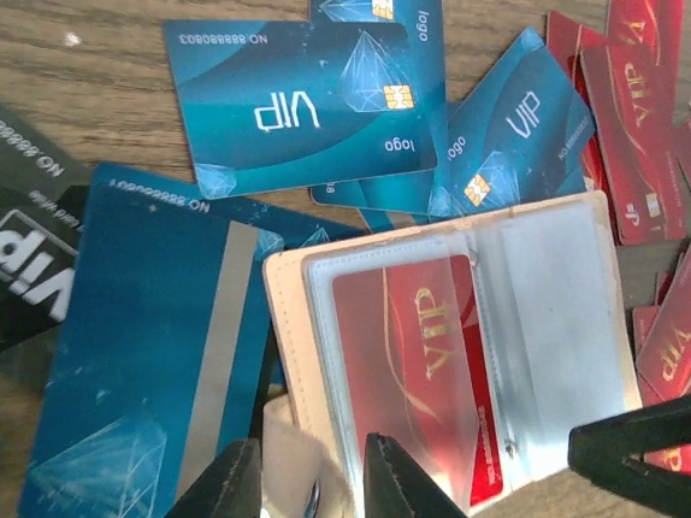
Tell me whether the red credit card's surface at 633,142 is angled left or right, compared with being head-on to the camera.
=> Right
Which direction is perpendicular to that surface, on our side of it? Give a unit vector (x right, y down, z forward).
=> (0.49, -0.12, -0.86)
